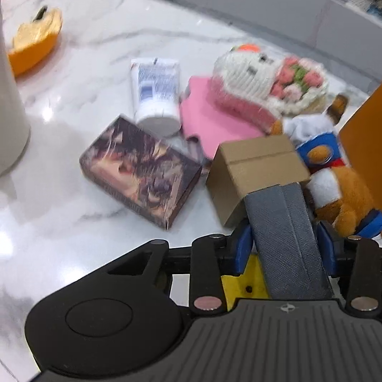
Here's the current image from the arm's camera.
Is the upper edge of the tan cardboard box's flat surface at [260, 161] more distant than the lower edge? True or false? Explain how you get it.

Normal (right, down, forward): x=0.08, y=-0.46, z=-0.89
Result: True.

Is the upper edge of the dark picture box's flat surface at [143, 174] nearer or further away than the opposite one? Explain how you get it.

Normal (right, down, forward): x=0.11, y=-0.43, z=-0.90
Result: Further away.

